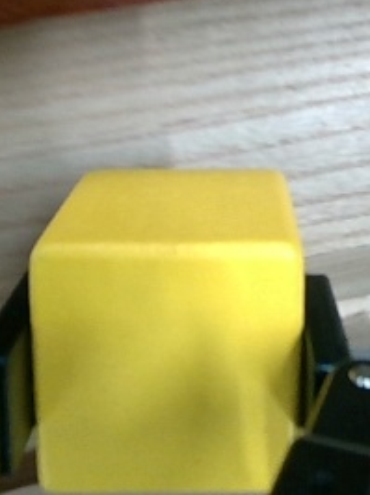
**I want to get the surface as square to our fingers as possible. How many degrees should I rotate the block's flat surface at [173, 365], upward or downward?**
turn it downward by 3°

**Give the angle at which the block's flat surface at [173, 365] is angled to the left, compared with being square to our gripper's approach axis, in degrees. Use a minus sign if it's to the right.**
1

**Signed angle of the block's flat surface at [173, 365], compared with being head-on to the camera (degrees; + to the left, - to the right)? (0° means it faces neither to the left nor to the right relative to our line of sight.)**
5

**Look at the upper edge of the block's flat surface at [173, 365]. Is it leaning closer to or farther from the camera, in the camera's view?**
closer to the camera

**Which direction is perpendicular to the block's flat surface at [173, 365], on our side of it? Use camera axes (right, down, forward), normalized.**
(-0.07, 0.32, -0.95)

